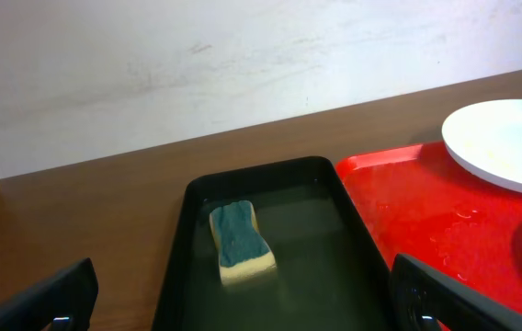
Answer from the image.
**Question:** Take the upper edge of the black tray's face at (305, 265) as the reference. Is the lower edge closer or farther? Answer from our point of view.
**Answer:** closer

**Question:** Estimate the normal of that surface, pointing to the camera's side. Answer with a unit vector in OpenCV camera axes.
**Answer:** x=-0.16, y=-0.84, z=-0.51

